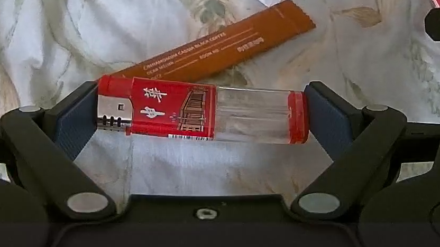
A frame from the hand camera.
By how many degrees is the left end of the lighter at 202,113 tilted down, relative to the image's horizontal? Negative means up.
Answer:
-5
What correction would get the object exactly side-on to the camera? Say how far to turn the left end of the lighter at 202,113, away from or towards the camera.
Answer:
Turn it away from the camera by 1°
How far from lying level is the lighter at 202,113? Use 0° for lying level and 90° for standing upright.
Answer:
8°
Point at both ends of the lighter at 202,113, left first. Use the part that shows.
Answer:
96,101 and 309,118
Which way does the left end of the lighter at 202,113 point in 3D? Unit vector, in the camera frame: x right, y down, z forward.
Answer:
[-1.00, -0.07, -0.06]
